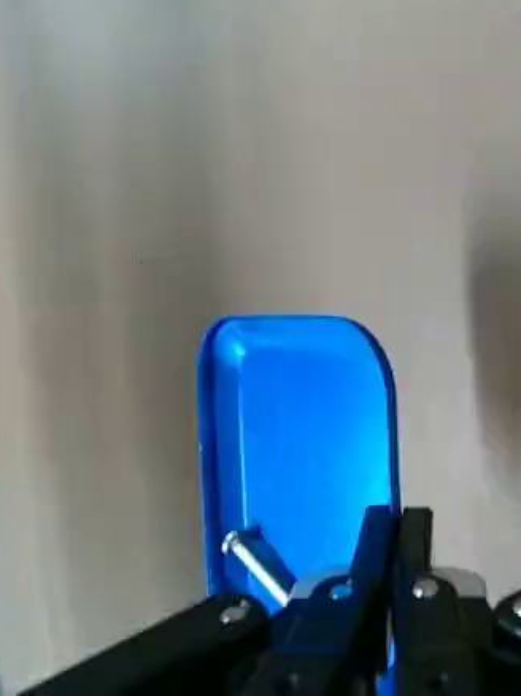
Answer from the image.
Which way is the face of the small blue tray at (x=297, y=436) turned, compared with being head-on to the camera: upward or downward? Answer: downward
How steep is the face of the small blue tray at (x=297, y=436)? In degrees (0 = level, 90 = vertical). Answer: 15 degrees
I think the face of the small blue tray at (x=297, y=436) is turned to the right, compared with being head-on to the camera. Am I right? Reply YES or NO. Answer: NO
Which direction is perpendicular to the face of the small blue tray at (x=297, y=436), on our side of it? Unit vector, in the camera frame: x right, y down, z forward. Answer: x=-0.62, y=0.12, z=-0.77
